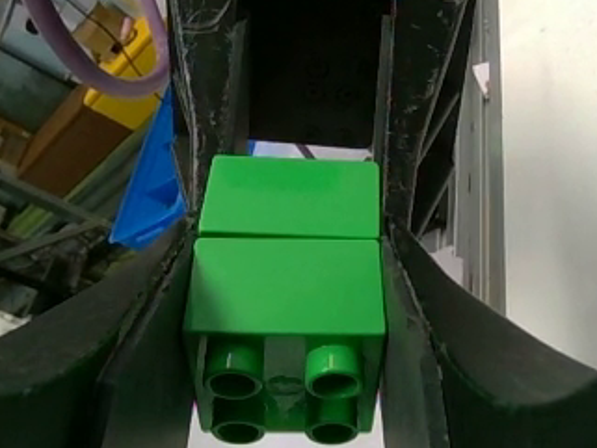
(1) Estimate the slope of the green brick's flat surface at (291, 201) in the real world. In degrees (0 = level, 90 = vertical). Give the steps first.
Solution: Normal (right, down, forward): [-0.02, -0.65, -0.76]
Up: [-0.78, -0.42, -0.47]
Result: 50 deg
